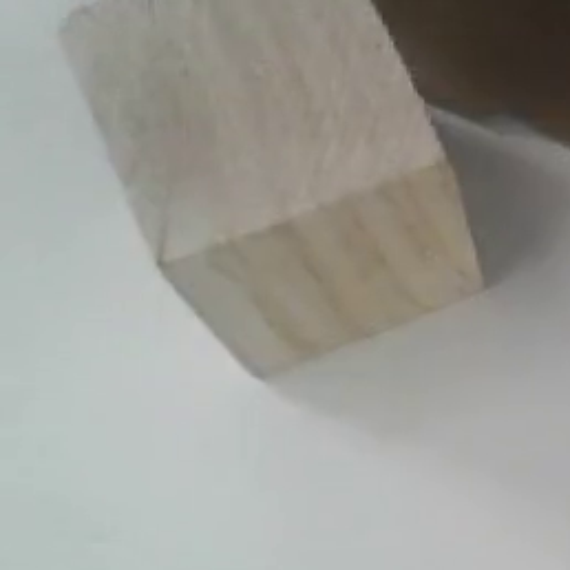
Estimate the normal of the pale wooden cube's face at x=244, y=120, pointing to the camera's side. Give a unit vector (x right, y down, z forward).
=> x=-0.25, y=-0.42, z=-0.87
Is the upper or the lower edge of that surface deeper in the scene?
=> The upper edge
